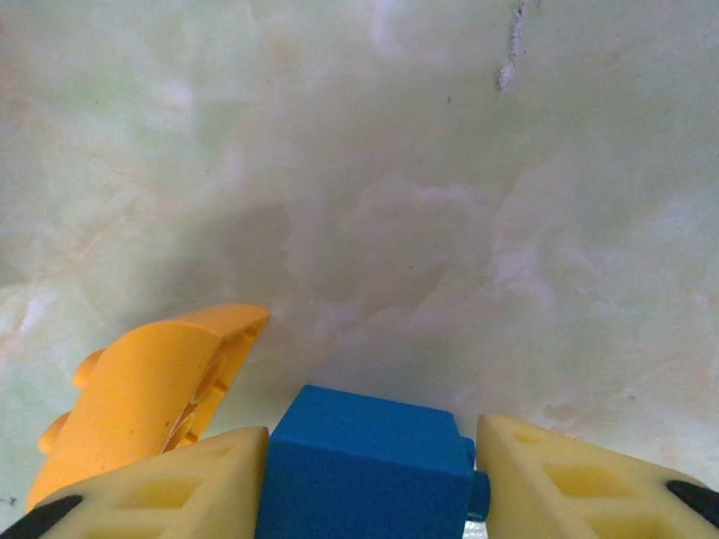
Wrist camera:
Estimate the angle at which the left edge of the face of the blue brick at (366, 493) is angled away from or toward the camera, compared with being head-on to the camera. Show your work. Normal (right, down, forward): (-0.09, 0.02, -1.00)
Result: Away by 5°
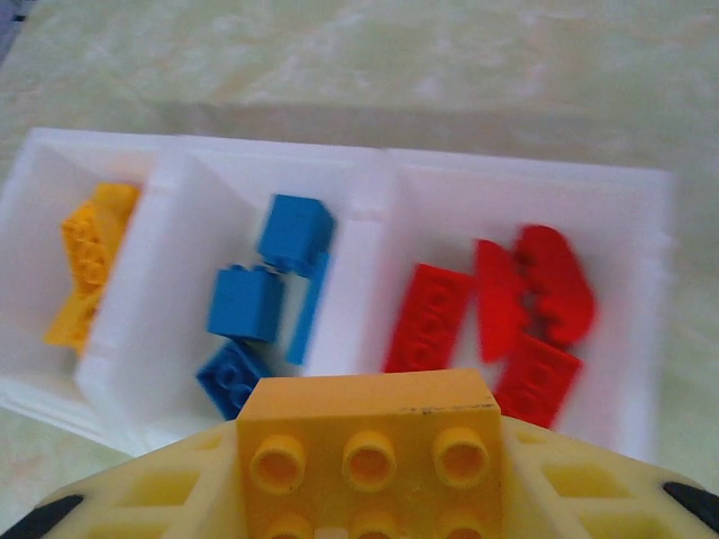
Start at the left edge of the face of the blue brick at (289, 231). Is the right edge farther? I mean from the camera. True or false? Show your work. Normal (right, down, forward): (-0.24, -0.29, -0.93)
Result: False
